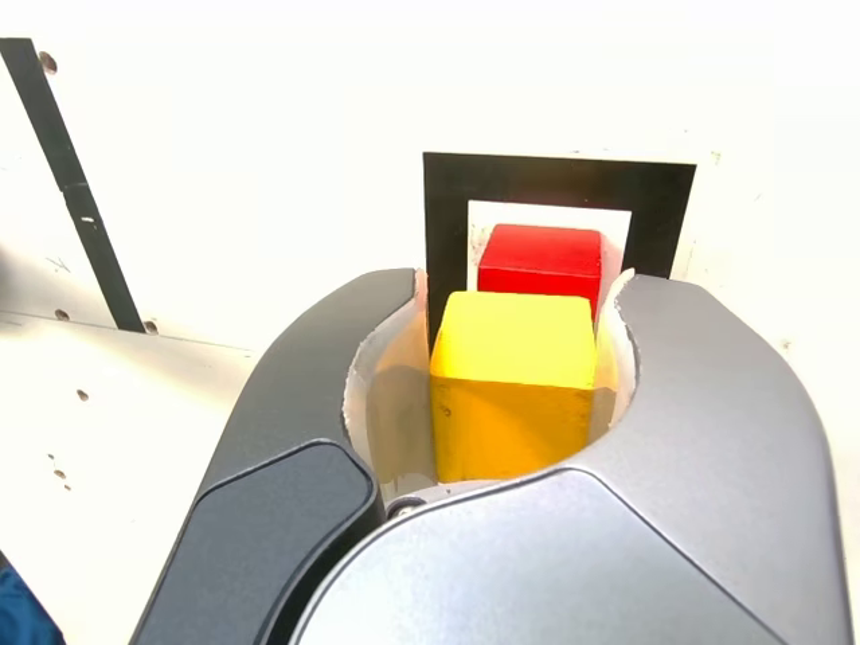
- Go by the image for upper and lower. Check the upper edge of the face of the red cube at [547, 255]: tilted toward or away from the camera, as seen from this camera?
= away from the camera
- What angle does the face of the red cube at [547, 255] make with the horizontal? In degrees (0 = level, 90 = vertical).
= 90°
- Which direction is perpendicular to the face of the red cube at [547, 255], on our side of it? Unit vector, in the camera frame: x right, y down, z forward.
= x=-0.03, y=-0.84, z=-0.54
